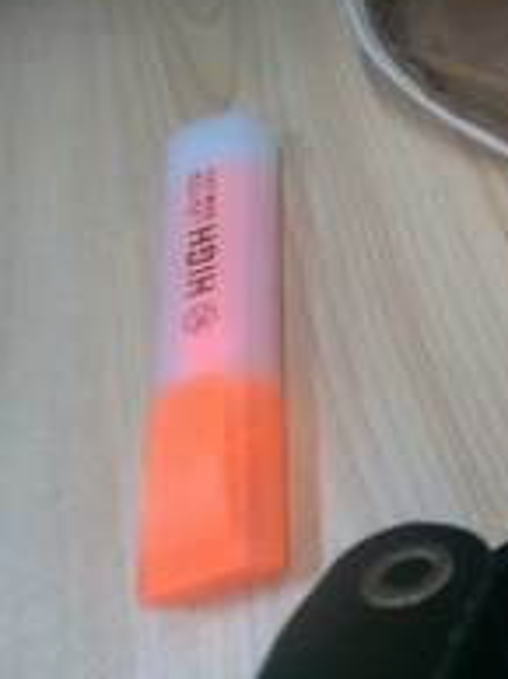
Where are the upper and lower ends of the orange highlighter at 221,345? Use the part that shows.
227,108 and 214,596
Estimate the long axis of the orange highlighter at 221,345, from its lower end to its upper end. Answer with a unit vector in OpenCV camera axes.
(-0.02, -0.86, 0.50)
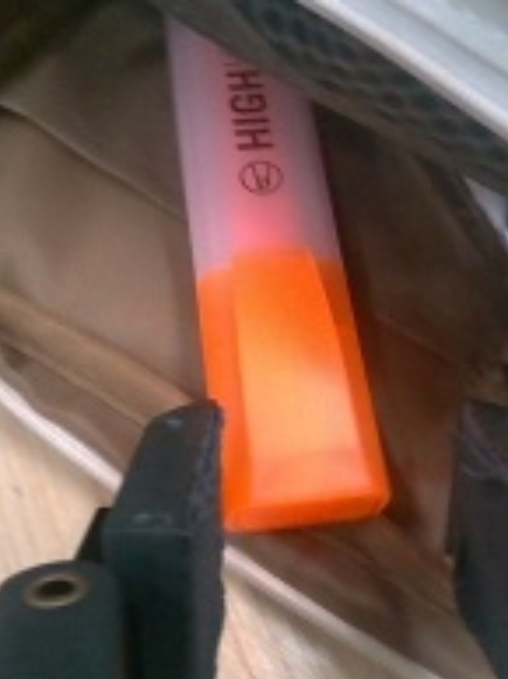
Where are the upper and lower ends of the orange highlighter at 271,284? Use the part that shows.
208,17 and 327,524
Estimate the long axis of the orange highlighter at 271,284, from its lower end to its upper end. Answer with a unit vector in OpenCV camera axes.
(-0.19, -0.89, 0.42)
